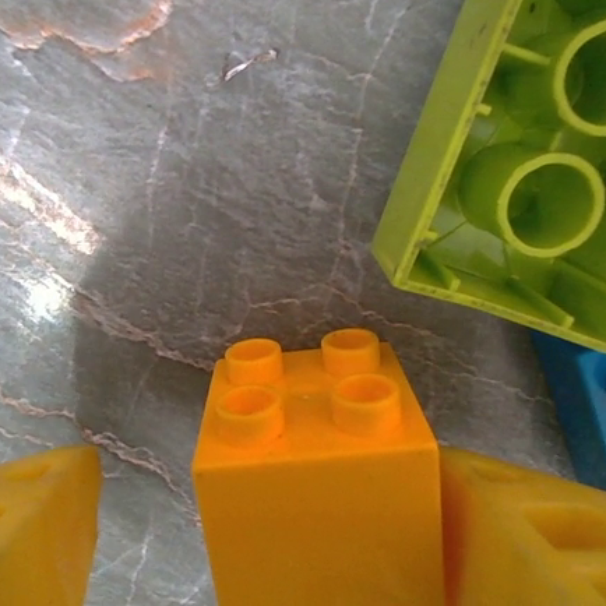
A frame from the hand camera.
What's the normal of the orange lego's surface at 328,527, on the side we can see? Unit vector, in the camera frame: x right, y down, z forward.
x=0.06, y=0.34, z=-0.94

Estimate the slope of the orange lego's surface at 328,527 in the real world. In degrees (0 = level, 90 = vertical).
1 degree

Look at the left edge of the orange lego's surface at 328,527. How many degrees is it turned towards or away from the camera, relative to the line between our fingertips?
away from the camera by 1 degree

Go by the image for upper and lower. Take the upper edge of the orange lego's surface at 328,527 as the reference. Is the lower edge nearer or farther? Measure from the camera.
farther

